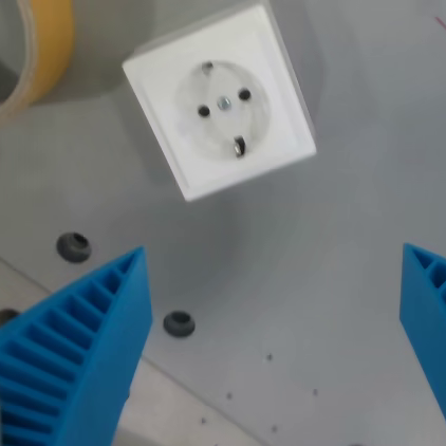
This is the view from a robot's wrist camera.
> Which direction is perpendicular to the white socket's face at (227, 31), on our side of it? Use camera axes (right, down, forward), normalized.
(-0.11, 0.35, -0.93)
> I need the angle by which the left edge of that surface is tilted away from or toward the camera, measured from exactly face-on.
Away by 6 degrees.
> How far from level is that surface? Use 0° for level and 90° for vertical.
2 degrees.
